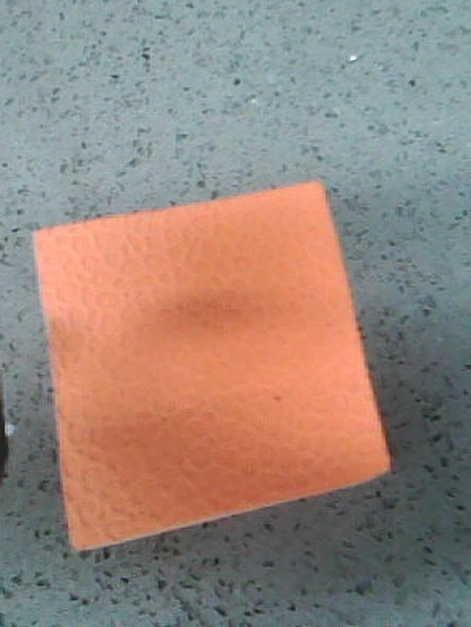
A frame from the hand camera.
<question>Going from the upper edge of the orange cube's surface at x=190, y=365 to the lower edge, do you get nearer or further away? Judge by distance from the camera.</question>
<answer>nearer</answer>
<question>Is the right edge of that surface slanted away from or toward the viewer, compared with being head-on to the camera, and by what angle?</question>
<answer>0°</answer>
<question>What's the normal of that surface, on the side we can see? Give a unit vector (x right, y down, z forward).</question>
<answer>[0.05, -0.23, -0.97]</answer>
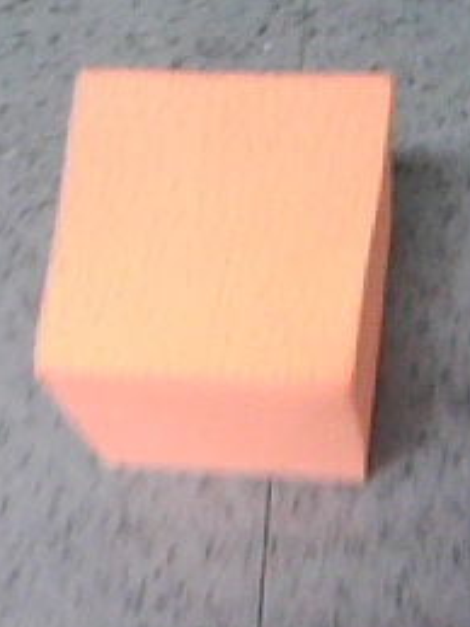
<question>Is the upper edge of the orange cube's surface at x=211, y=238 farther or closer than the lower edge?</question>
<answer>farther</answer>
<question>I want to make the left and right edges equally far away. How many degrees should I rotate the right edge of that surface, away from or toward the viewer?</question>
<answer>turn it 9° away from the viewer</answer>
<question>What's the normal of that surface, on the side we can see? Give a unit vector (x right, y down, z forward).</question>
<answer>[-0.12, -0.41, -0.90]</answer>
